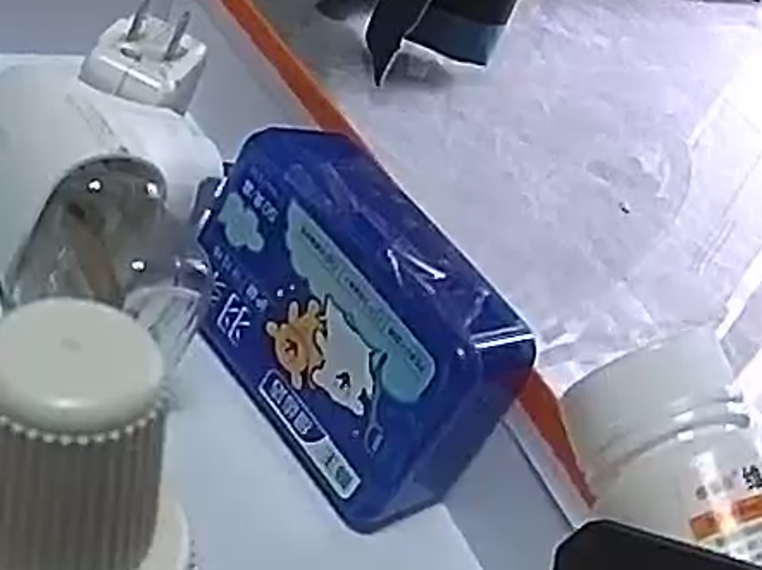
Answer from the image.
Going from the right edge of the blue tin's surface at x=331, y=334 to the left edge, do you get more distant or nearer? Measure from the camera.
More distant.

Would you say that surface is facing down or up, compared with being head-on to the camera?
Down.

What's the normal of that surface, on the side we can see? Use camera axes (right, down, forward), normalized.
(-0.64, 0.10, -0.76)

